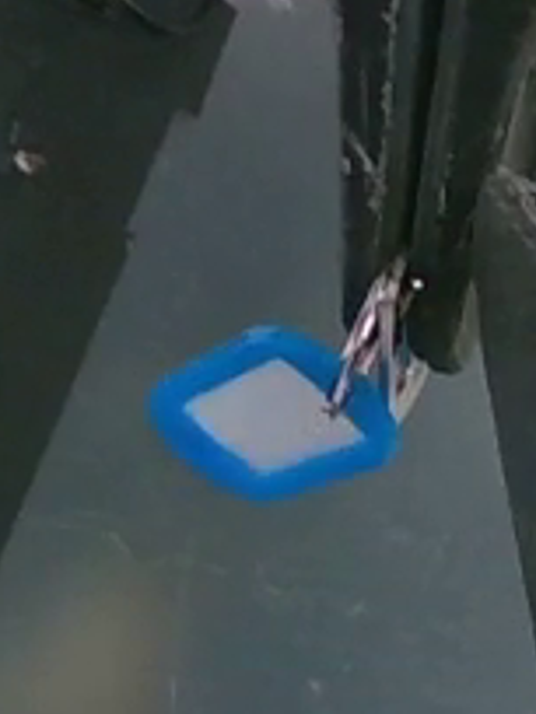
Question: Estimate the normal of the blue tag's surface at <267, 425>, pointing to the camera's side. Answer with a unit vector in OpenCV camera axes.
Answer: x=-0.43, y=0.61, z=-0.66

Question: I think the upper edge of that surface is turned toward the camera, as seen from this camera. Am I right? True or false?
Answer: true

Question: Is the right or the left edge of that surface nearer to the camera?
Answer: right

